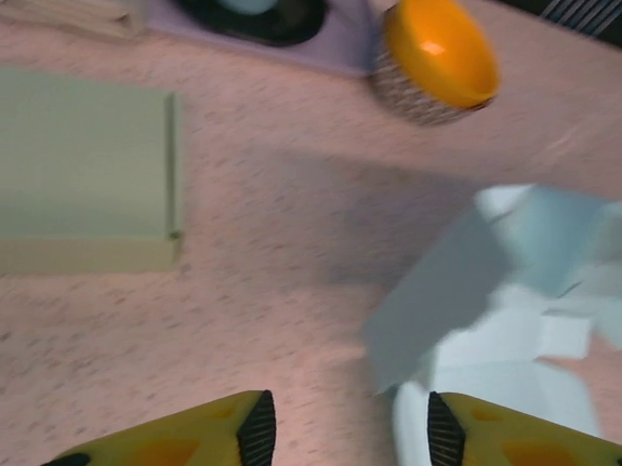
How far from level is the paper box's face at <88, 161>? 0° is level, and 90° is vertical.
1°.
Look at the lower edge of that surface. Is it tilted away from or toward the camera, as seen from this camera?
Toward.
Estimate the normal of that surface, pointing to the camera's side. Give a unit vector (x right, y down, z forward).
(0.32, -0.43, -0.84)
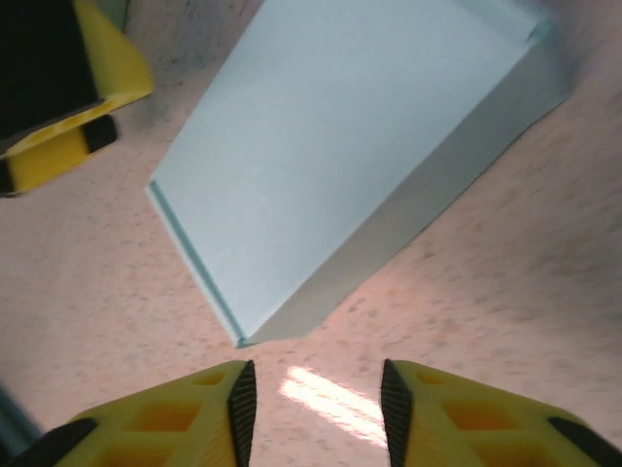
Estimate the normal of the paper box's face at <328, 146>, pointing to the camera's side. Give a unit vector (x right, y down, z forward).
(-0.56, -0.04, -0.83)
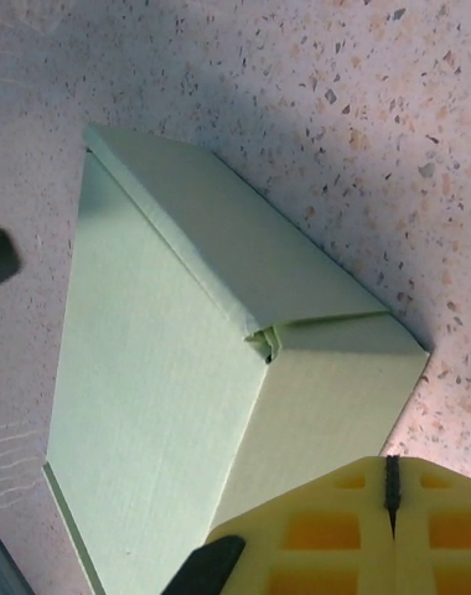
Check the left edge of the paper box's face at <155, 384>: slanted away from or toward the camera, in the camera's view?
Away.
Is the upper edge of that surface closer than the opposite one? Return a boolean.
True
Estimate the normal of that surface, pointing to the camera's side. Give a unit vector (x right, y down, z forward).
(-0.84, 0.09, -0.54)
